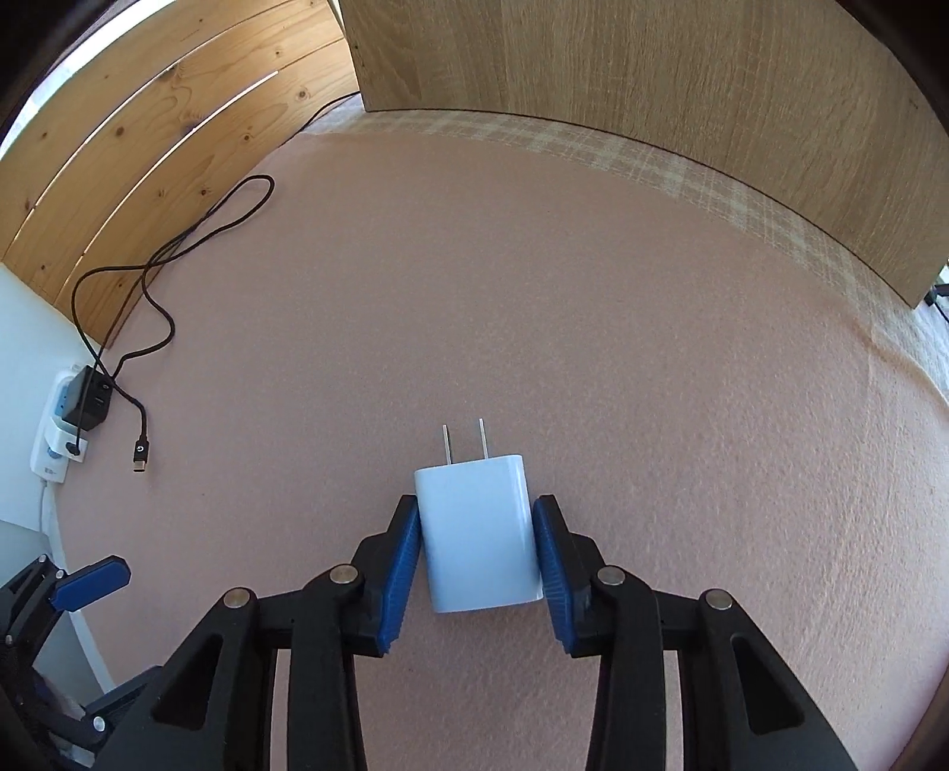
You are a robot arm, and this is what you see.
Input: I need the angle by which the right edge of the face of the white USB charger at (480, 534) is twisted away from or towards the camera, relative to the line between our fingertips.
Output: Towards the camera by 4 degrees.
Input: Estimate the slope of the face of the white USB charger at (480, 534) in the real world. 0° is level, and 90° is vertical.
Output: 7 degrees.
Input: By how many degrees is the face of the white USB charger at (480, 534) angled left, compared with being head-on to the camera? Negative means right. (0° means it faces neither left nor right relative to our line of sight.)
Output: 4
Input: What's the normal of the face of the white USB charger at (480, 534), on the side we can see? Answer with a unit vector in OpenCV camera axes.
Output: x=-0.08, y=-0.32, z=-0.94
